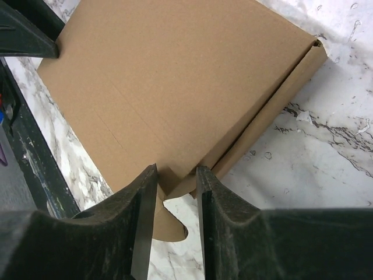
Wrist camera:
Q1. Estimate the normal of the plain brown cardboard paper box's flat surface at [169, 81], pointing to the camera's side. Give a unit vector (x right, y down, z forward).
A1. x=-0.44, y=-0.10, z=-0.89

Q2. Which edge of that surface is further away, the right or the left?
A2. left

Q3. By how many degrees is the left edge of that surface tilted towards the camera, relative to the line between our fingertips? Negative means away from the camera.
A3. -27

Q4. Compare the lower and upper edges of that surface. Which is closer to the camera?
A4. lower

